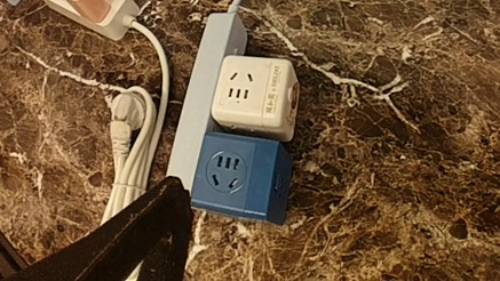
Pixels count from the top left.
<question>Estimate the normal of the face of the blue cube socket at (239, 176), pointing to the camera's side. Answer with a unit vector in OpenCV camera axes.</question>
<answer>[-0.28, -0.30, -0.91]</answer>
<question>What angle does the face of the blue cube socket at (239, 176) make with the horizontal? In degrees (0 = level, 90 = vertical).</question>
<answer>2 degrees</answer>
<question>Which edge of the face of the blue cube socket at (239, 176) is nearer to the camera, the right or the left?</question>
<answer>Right</answer>
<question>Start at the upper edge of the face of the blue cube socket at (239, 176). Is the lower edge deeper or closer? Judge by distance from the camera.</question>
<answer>Closer</answer>
